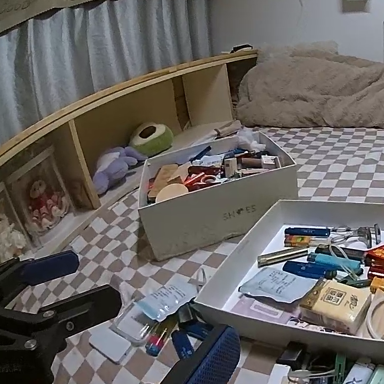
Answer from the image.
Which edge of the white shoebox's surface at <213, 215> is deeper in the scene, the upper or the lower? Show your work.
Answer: Normal (right, down, forward): x=0.10, y=0.40, z=-0.91
Result: lower
